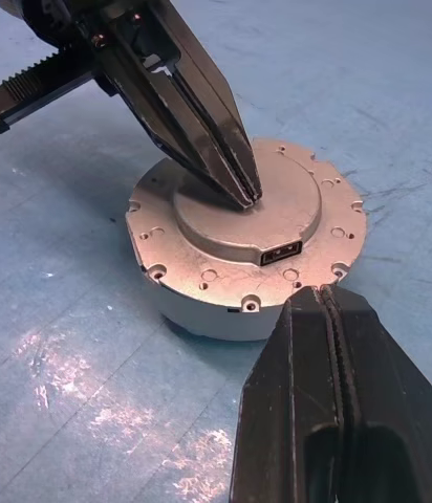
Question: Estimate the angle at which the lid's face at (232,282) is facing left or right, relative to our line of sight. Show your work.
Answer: Normal (right, down, forward): (-0.03, -0.62, -0.79)
Result: 0°

